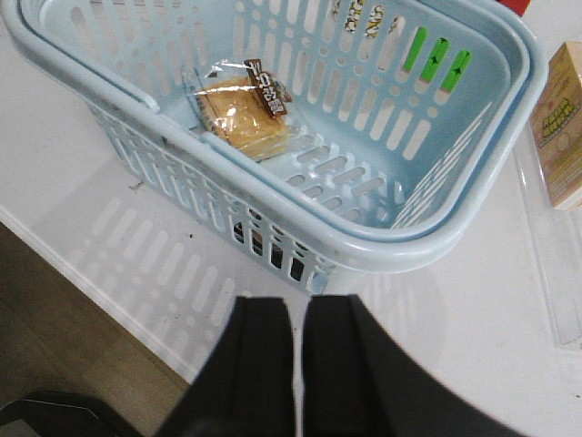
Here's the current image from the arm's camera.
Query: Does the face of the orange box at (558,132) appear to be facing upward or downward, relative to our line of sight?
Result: up
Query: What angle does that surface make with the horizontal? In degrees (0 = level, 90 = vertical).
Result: 88°
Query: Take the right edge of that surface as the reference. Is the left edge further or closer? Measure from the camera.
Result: further
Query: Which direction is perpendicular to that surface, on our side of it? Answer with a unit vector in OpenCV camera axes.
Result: x=-0.99, y=-0.10, z=-0.09
